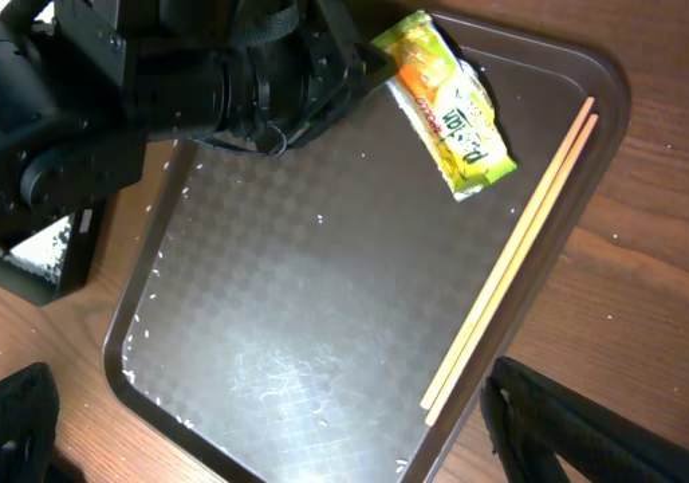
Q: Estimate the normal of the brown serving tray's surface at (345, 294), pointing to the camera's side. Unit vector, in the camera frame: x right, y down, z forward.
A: [-0.20, 0.02, -0.98]
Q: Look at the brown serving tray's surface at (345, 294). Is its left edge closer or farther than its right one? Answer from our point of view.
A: Farther.
